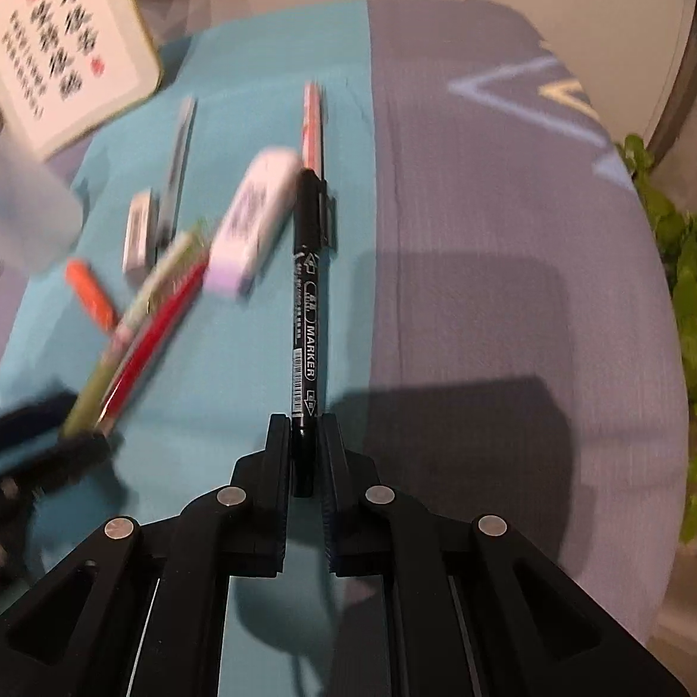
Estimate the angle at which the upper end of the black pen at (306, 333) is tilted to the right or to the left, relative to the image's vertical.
Right by 1°.
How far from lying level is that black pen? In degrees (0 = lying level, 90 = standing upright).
2°.
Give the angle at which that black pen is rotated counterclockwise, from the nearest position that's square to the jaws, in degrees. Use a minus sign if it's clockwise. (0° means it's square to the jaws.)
-2
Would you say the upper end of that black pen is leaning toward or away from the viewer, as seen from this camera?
Away.
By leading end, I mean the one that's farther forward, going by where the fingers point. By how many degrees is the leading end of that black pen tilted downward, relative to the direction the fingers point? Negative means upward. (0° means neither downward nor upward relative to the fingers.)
-57
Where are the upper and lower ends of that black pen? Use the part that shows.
(310, 169) and (302, 497)
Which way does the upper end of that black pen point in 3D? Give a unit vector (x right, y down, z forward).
[-0.01, -0.96, 0.27]
